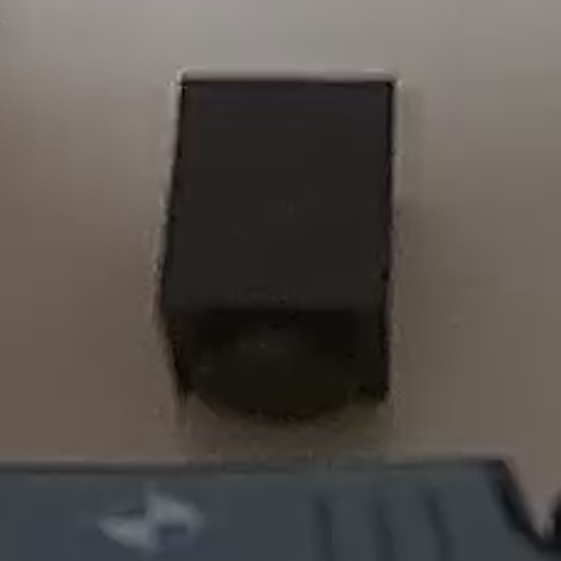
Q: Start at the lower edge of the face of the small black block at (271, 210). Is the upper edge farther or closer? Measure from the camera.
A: farther
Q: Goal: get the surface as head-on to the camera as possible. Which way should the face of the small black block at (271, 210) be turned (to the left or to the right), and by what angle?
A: turn it right by 3°
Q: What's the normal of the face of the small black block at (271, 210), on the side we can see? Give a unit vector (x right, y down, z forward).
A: (-0.03, -0.54, -0.84)
